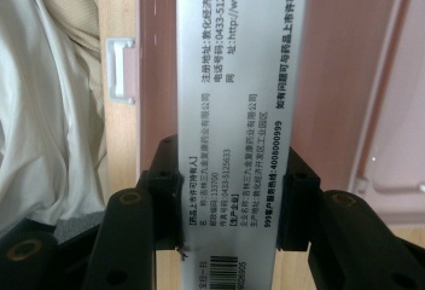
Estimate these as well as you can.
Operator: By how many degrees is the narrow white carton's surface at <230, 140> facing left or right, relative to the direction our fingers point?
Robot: 2 deg left
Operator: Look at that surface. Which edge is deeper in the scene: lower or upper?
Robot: lower
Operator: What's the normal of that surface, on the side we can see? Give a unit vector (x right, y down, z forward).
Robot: x=0.02, y=0.30, z=-0.95
